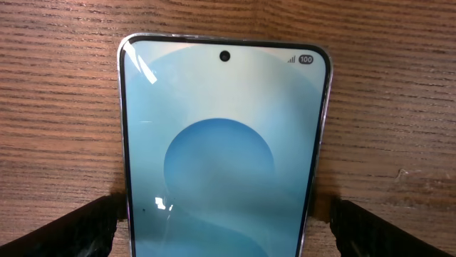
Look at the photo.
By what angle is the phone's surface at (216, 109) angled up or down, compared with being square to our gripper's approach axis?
up by 14 degrees
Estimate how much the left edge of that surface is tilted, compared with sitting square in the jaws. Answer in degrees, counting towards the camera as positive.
3
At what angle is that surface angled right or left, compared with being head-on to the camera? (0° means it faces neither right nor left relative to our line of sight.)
0 degrees
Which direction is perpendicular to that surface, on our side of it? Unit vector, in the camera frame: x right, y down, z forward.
[0.05, 0.21, -0.98]
